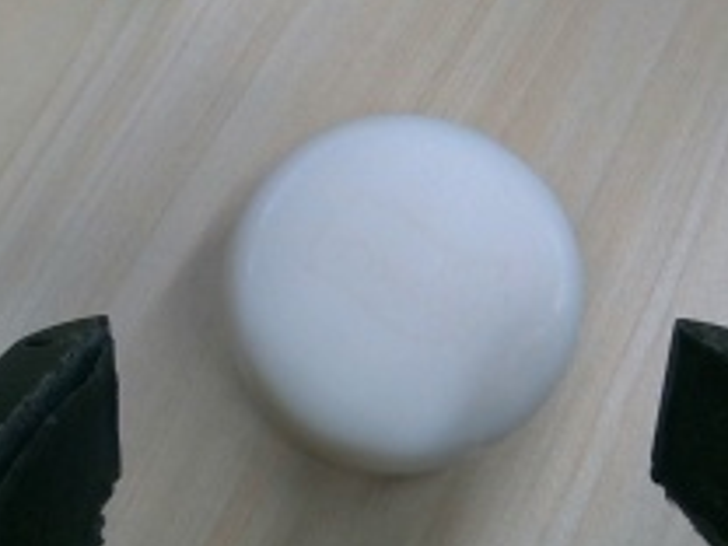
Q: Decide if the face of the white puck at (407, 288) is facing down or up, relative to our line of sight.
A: up
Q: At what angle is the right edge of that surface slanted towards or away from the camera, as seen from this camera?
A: 8 degrees away from the camera
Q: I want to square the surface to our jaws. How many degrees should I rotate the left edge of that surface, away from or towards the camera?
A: turn it 1 degree away from the camera
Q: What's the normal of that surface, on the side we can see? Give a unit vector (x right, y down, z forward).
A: [0.08, -0.25, -0.97]
